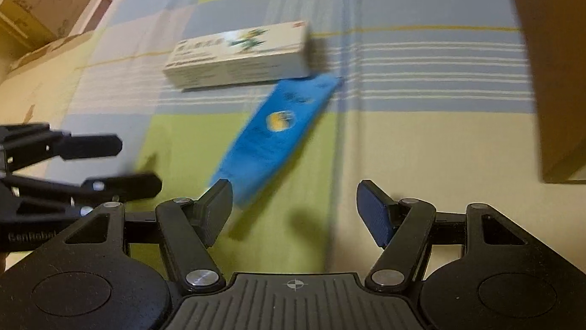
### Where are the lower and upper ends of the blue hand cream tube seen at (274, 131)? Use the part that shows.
(225, 196) and (323, 67)

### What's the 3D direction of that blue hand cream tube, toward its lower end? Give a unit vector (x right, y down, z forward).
x=-0.56, y=0.80, z=-0.21

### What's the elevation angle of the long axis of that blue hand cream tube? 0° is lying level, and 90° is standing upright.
6°

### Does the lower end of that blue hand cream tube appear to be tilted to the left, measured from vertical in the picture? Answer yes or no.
Yes

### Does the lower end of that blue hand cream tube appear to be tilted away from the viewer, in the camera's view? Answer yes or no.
No

